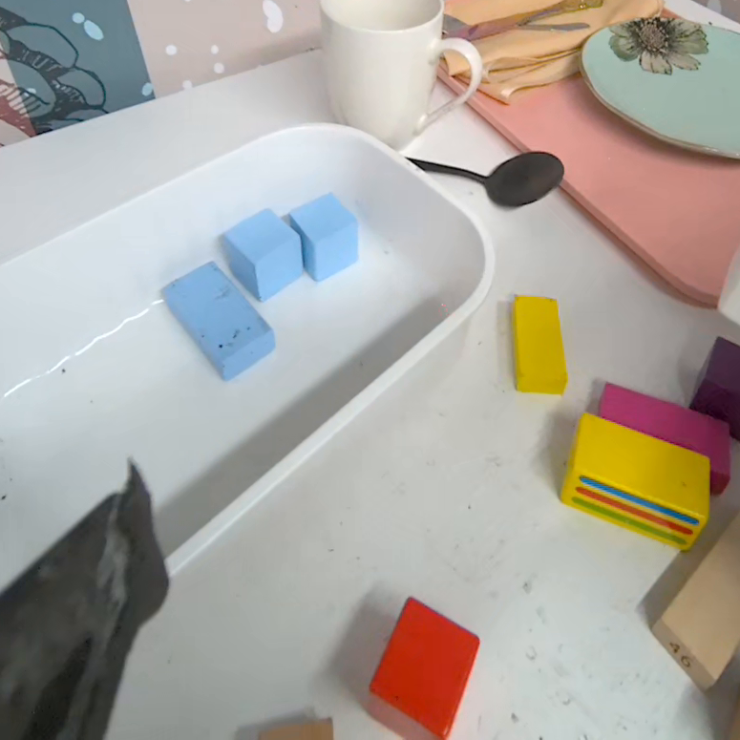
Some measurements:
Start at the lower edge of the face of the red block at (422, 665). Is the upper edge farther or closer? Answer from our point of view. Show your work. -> Normal (right, down, forward): x=-0.01, y=-0.56, z=-0.83
Result: farther
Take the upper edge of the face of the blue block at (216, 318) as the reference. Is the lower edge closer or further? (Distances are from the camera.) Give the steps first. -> Normal (right, down, forward): x=-0.02, y=-0.55, z=-0.83
Result: closer
